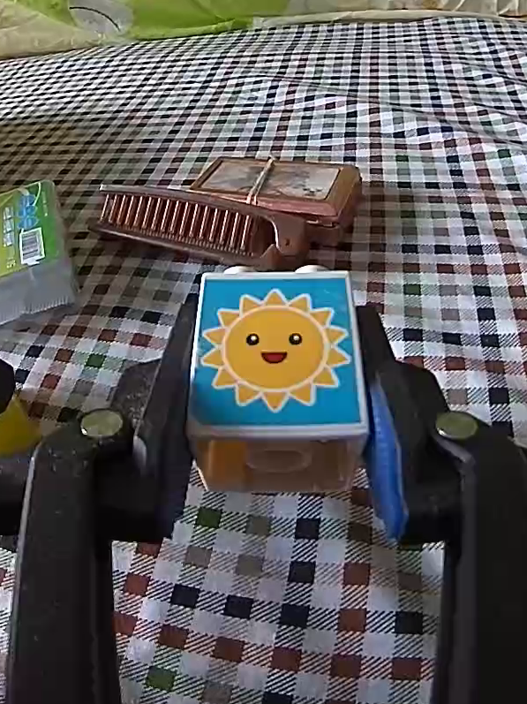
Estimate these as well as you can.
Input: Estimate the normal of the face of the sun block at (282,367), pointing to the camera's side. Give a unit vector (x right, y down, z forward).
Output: [-0.04, -0.54, -0.84]
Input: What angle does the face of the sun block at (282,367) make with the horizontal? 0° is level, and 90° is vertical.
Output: 9 degrees
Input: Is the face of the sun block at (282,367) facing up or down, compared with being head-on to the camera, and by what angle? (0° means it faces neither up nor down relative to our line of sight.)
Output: Up by 31 degrees
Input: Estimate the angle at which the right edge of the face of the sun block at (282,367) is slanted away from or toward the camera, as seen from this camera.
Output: Toward by 1 degree
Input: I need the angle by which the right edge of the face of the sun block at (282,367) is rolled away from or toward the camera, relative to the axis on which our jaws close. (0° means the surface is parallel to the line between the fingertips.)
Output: Toward by 1 degree
